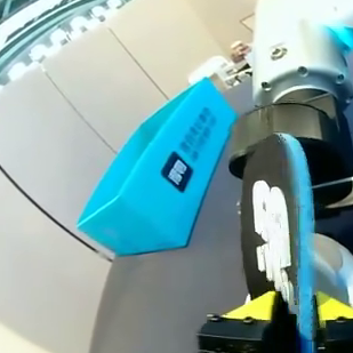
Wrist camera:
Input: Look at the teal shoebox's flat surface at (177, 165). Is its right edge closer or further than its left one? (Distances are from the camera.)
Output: further
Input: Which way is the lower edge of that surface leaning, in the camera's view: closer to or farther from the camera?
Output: closer
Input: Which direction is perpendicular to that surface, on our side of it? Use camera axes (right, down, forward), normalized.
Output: (0.60, -0.27, -0.75)
